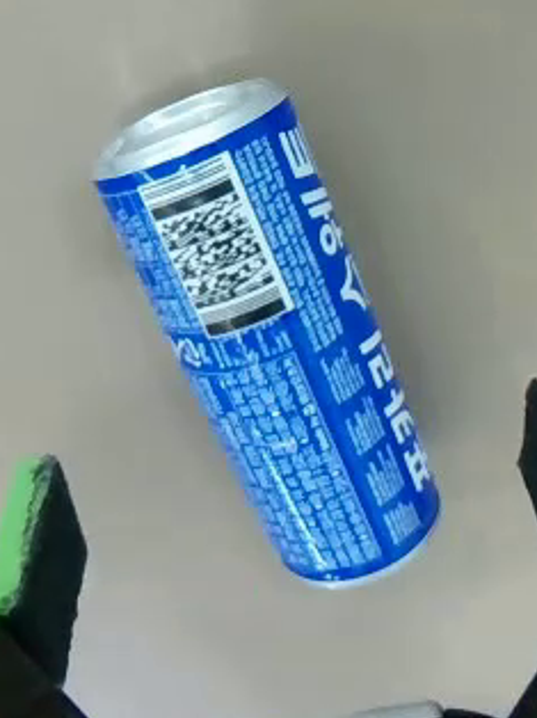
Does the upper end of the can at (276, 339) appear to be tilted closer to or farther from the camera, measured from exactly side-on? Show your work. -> Ends: upper (176, 102); lower (377, 576)
Axis, lower to upper (right, down, forward): (-0.36, -0.84, -0.39)
Result: Closer.
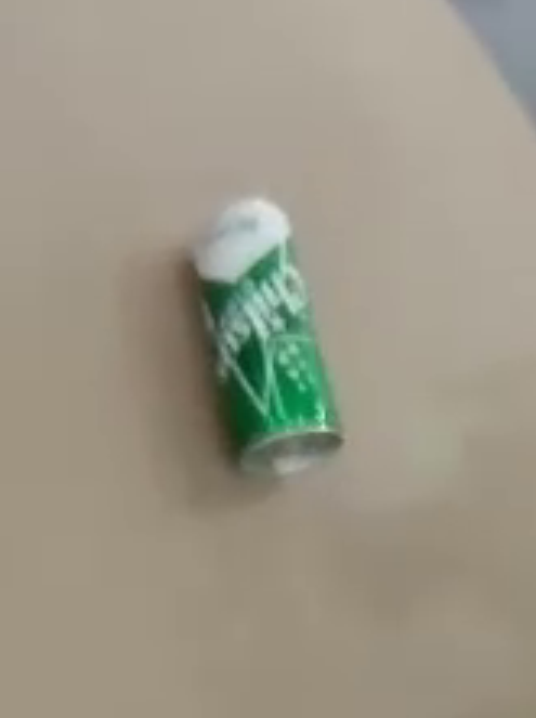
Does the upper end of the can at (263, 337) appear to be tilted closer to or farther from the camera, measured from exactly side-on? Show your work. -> Ends: upper (230, 202); lower (296, 471)
Axis, lower to upper (right, down, forward): (-0.23, -0.89, 0.40)
Result: Farther.
